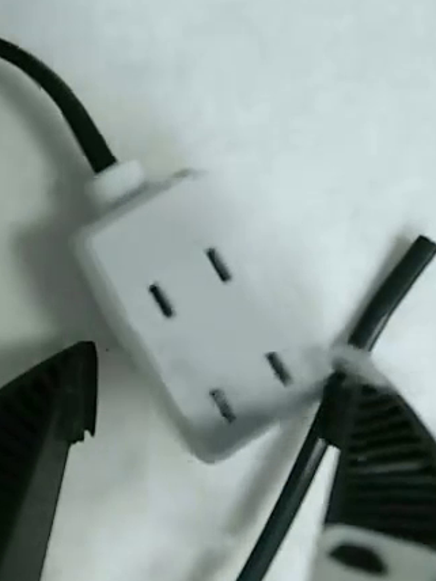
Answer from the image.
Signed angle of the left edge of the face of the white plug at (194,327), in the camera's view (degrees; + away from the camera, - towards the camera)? -13
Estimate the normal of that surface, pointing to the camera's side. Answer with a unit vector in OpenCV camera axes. [0.25, -0.03, -0.97]
